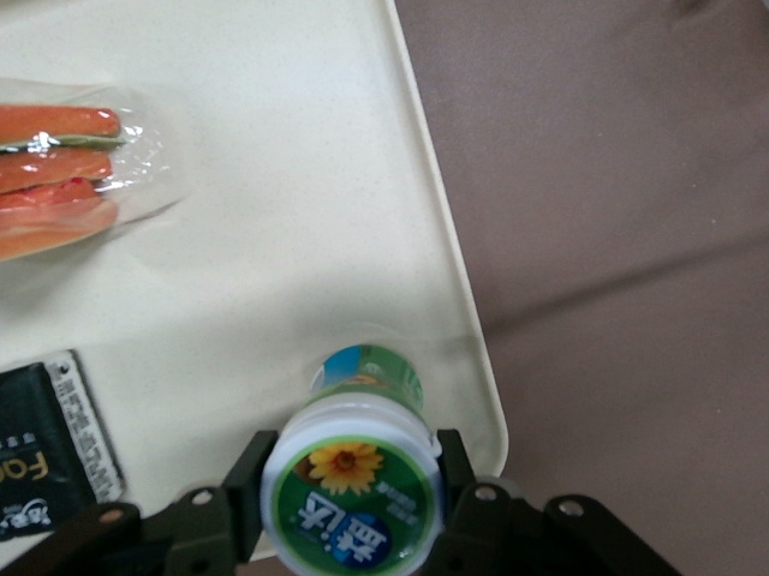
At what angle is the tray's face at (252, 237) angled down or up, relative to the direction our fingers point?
1 deg down.
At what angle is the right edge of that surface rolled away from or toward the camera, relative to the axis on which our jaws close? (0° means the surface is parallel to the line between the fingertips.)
0 deg.
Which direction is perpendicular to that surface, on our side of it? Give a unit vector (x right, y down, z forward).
(-0.02, 0.15, -0.99)
